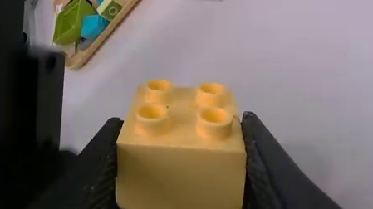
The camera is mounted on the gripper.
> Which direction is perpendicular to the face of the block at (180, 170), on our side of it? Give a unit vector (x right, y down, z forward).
x=-0.04, y=0.53, z=-0.85
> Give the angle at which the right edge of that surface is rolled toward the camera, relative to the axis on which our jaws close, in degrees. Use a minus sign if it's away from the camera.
3
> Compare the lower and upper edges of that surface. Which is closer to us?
Upper
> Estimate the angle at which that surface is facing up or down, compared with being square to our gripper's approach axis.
Up by 10°
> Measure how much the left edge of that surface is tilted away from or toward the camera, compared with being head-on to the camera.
Away by 4°
